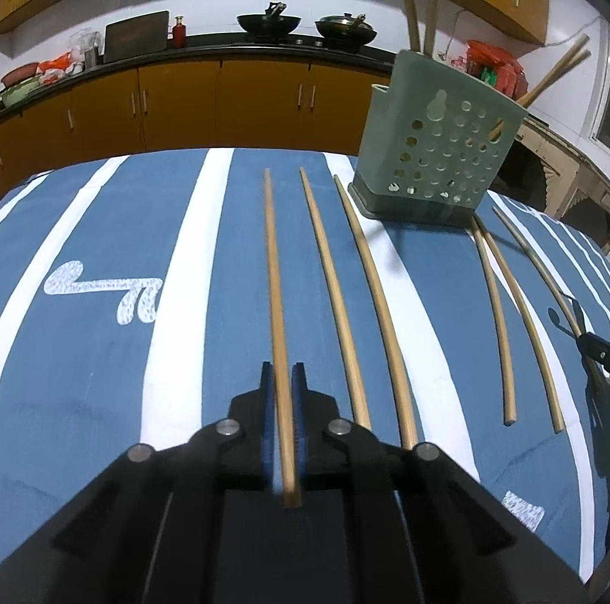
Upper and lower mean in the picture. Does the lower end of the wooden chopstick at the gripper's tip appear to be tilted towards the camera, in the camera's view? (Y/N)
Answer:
Y
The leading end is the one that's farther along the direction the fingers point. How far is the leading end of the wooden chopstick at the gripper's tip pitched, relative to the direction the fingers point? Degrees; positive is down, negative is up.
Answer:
-36
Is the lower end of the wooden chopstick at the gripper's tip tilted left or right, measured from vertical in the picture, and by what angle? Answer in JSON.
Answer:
{"direction": "right", "degrees": 5}
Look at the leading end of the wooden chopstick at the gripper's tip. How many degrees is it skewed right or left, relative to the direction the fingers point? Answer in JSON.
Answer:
{"direction": "left", "degrees": 5}
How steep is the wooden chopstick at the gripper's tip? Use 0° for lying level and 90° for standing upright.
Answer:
0°
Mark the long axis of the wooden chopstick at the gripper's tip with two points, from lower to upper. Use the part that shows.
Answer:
column 293, row 507 and column 266, row 169
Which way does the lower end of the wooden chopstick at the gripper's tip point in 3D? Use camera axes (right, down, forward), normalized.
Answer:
(0.12, 0.78, -0.62)
